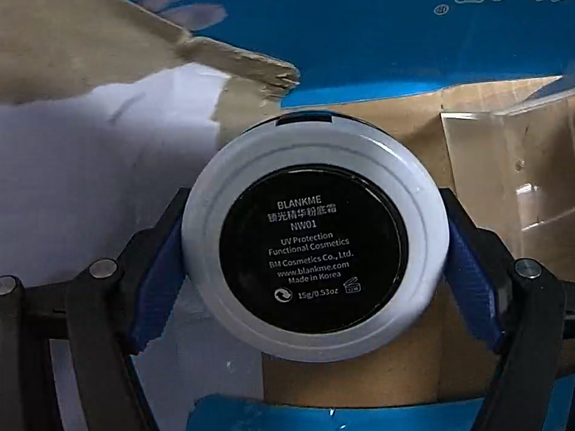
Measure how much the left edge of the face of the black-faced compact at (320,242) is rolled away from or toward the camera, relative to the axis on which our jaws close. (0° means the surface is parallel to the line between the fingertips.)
3 degrees away
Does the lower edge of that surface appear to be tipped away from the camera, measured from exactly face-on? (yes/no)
yes
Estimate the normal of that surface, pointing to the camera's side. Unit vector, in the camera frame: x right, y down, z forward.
[-0.11, 0.22, -0.97]
